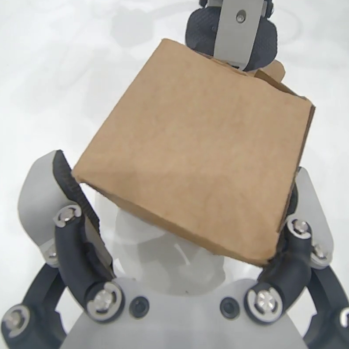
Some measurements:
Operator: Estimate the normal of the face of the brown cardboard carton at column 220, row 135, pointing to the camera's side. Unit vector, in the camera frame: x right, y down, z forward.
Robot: x=0.04, y=-0.27, z=-0.96
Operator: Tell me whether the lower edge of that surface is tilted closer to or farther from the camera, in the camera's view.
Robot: closer to the camera
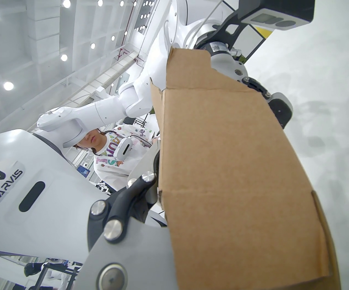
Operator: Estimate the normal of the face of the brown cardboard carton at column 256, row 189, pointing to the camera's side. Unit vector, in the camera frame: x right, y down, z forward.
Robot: x=-0.01, y=-0.51, z=-0.86
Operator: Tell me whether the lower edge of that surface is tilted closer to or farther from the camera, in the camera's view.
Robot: closer to the camera
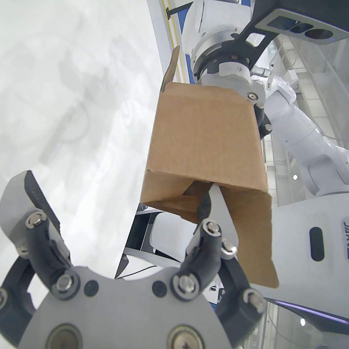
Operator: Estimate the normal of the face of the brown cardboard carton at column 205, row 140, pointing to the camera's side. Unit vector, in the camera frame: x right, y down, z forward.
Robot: x=0.21, y=-0.46, z=-0.86
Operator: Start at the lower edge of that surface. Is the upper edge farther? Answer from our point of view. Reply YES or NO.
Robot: YES
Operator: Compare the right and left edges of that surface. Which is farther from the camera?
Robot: the right edge
